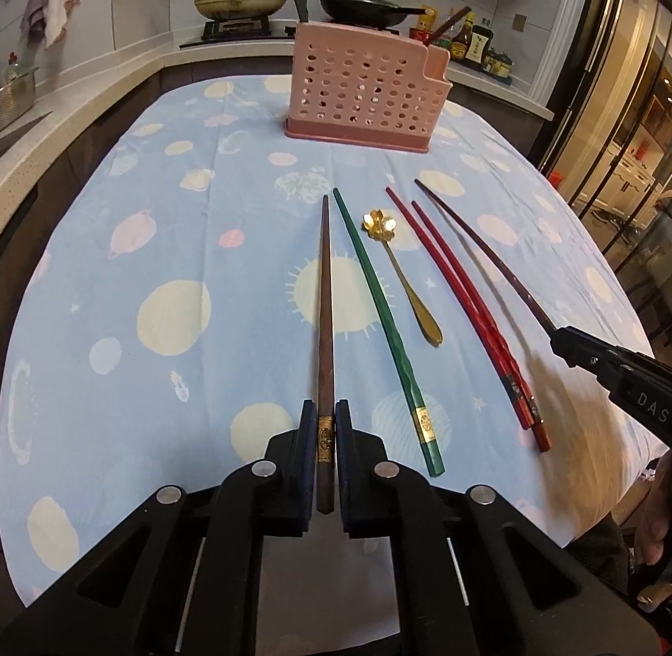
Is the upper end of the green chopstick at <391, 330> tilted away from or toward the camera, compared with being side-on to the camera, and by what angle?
32 degrees away from the camera

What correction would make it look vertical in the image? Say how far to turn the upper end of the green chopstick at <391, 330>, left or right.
Turn it 20 degrees right

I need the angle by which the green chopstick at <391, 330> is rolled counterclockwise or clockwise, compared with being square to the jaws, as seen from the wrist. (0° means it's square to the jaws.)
17 degrees counterclockwise

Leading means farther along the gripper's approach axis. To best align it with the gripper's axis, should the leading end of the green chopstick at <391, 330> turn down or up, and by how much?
Turn it 45 degrees down

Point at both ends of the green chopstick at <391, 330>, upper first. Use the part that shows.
<334, 188> and <437, 476>

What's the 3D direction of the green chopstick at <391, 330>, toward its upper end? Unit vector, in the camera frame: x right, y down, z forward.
[-0.23, -0.85, 0.47]

